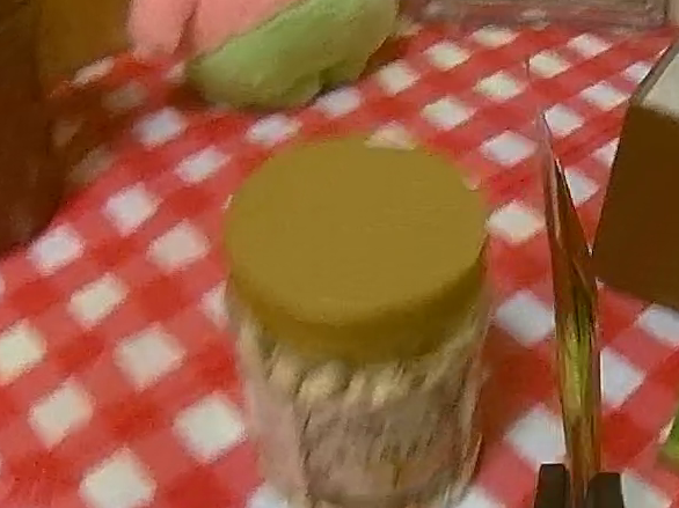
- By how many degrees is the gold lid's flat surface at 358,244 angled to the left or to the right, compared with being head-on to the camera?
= 1° left
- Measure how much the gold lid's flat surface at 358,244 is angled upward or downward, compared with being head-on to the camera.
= 46° up
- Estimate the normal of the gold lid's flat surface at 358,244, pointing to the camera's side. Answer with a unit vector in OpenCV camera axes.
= [-0.03, -0.71, -0.70]
